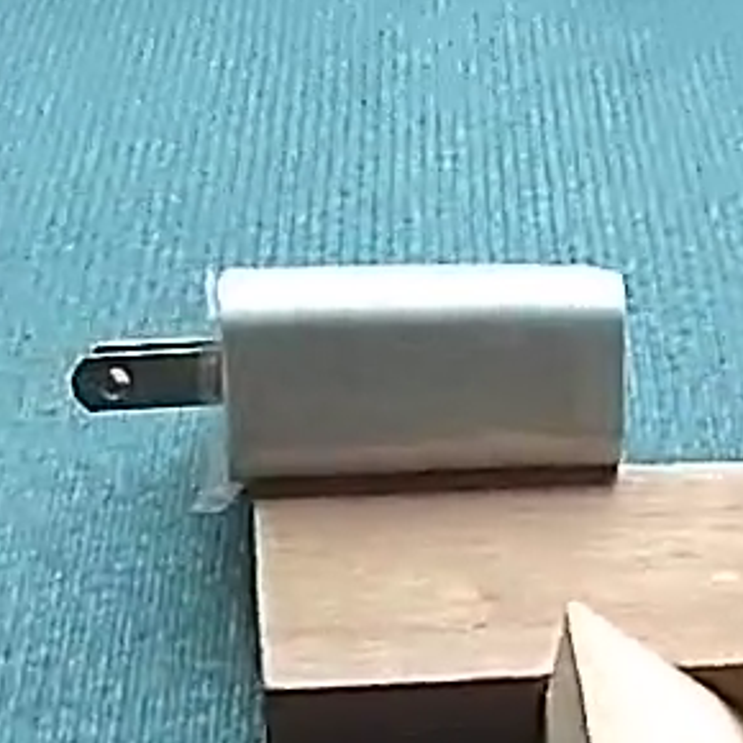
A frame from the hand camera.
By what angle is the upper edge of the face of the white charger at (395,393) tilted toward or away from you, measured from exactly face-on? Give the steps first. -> Normal (right, down, forward): x=0.05, y=0.17, z=-0.98
Result: 11° toward
